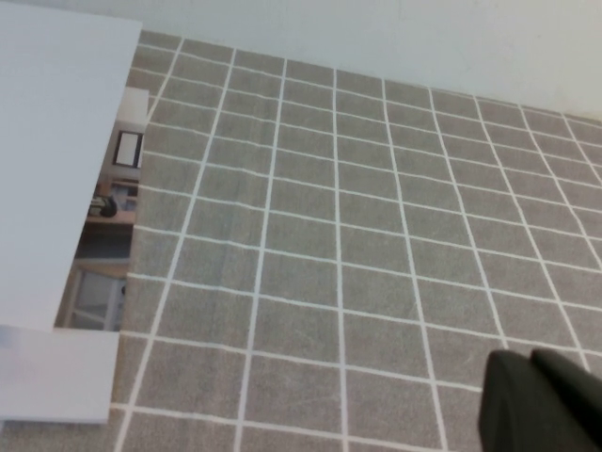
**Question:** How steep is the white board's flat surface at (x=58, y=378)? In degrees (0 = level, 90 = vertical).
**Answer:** 2°

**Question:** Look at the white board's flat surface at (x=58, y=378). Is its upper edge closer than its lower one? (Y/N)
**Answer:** N

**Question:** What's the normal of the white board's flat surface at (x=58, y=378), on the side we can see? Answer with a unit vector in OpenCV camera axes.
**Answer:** [0.25, -0.73, -0.64]

